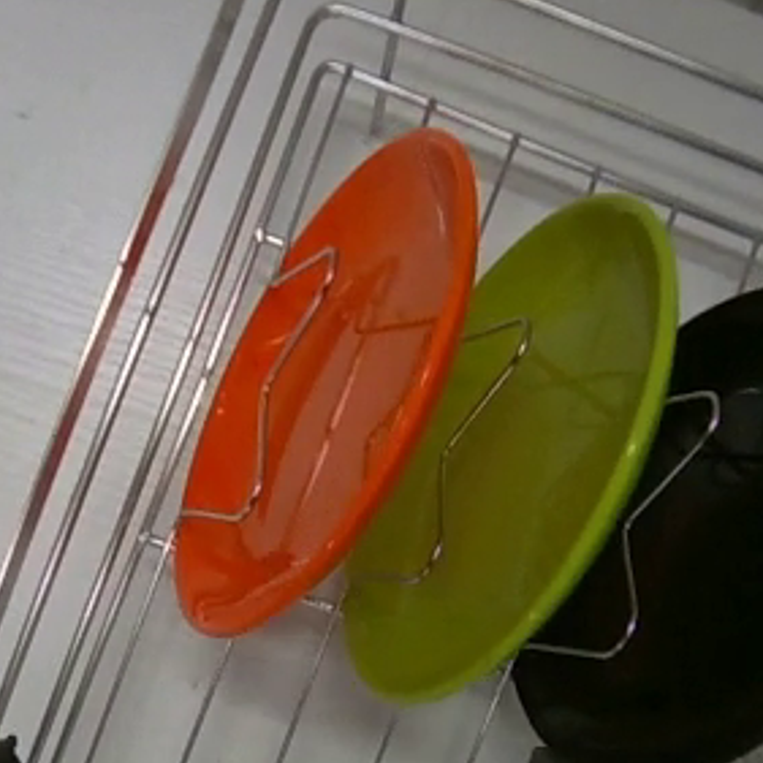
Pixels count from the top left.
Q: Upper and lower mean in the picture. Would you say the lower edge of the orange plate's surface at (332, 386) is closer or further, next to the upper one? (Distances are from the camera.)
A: closer
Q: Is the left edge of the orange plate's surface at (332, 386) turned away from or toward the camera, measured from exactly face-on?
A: away from the camera
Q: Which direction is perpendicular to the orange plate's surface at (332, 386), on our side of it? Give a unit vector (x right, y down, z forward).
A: (-0.80, -0.42, -0.43)
